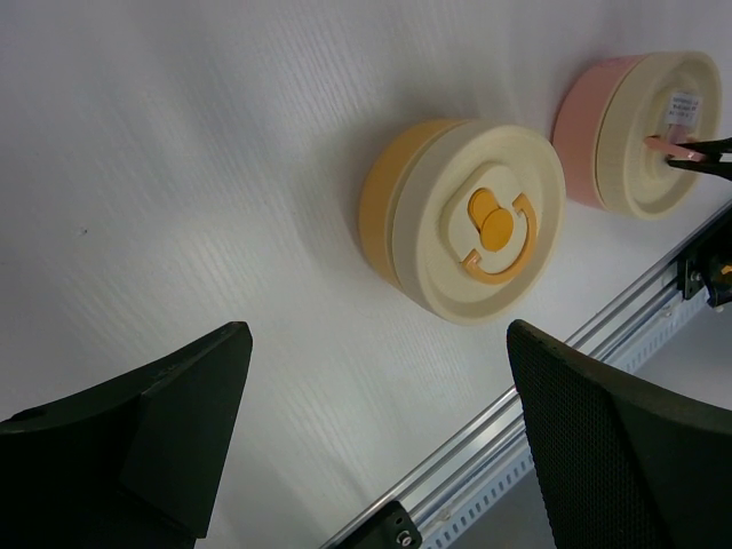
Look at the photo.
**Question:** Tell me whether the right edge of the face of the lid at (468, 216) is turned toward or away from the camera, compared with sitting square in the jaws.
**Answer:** away

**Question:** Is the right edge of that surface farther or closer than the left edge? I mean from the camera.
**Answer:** farther

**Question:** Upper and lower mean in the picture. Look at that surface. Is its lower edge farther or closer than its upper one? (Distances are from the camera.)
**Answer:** farther

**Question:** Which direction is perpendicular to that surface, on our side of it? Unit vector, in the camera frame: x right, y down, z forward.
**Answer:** [0.48, 0.32, -0.82]

